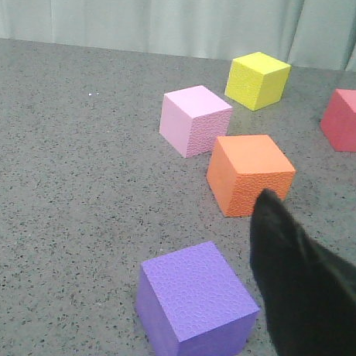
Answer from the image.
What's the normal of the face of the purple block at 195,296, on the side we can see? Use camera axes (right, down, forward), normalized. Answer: [0.13, -0.75, -0.65]
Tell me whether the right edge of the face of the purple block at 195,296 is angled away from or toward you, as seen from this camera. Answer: Away
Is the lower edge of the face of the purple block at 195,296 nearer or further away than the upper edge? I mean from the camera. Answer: Nearer
